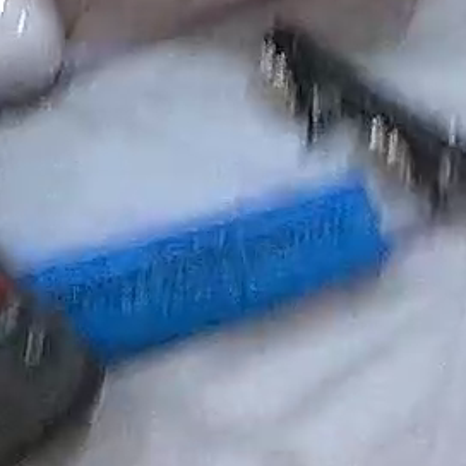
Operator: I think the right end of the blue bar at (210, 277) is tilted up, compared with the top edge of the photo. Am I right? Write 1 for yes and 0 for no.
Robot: 1
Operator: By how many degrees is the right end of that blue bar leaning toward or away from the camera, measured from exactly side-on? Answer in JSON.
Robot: {"direction": "away", "degrees": 2}
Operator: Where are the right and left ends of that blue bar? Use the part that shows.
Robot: (381, 215) and (35, 326)
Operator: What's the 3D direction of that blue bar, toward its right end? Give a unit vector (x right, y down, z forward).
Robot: [0.94, -0.33, 0.06]
